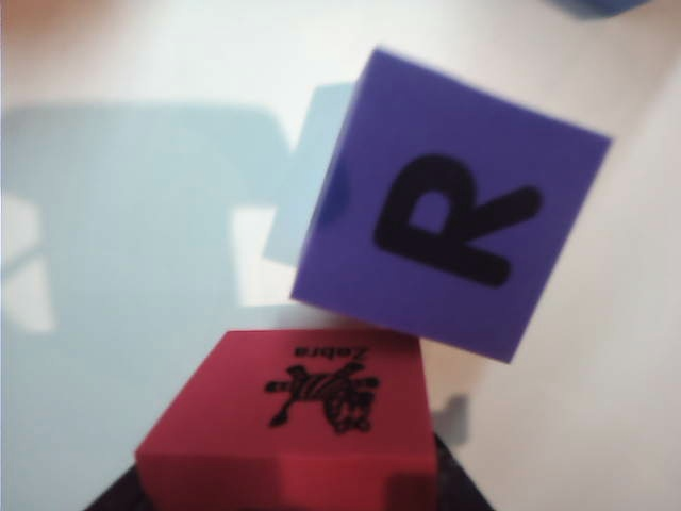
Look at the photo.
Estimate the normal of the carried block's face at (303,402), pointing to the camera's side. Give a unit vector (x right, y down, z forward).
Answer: (-0.02, -0.97, -0.25)
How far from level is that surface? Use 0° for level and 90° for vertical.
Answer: 89°.
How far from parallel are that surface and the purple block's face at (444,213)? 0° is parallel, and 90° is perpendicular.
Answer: 89°.
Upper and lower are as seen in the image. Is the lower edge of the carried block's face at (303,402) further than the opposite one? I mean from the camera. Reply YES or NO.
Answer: NO
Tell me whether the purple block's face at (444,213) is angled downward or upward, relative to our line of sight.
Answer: Down.
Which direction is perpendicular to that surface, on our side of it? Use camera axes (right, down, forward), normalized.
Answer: (0.03, 0.24, -0.97)
